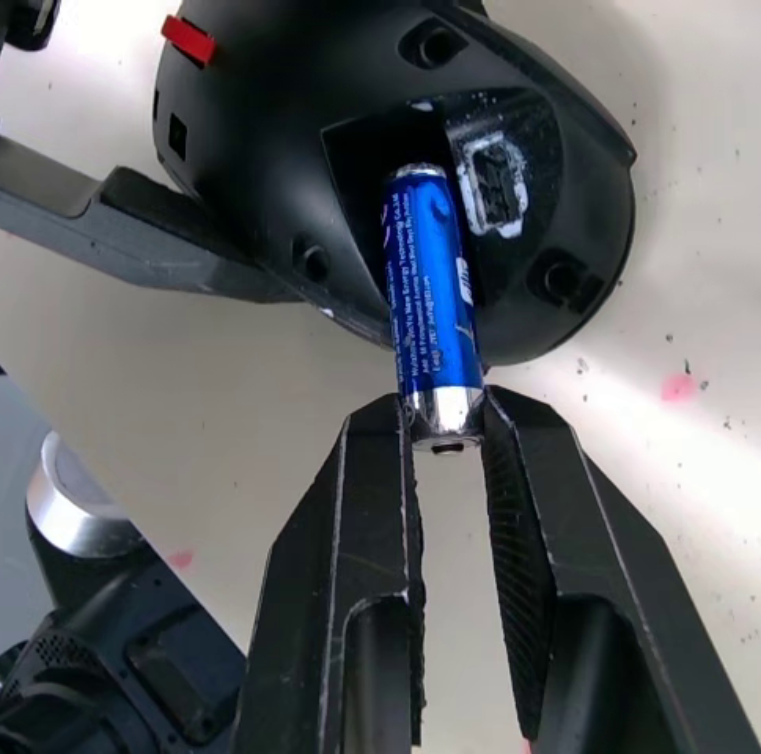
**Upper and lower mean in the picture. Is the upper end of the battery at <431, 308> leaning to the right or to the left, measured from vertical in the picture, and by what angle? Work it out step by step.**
Ends: upper <413, 164>; lower <449, 446>
Result: 7° left.

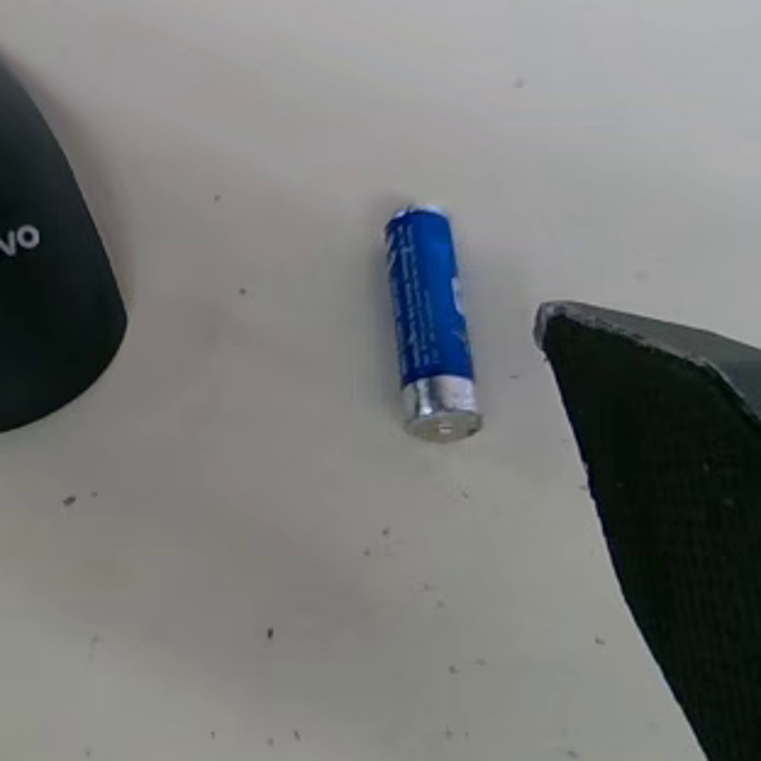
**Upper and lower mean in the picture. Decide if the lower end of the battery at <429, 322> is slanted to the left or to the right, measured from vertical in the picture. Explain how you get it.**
Ends: lower <446, 440>; upper <411, 207>
Result: Right.

